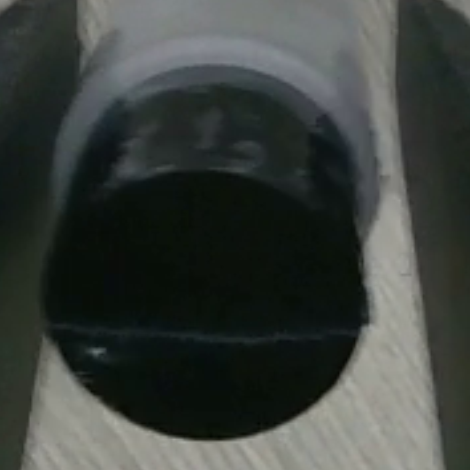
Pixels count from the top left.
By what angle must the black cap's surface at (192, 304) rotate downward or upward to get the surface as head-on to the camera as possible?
turn it up by 31 deg
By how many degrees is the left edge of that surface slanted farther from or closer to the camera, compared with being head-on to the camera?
farther by 6 deg
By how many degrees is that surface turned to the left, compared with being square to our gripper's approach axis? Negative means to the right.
3
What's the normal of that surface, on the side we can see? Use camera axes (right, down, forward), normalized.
x=-0.05, y=0.47, z=-0.88
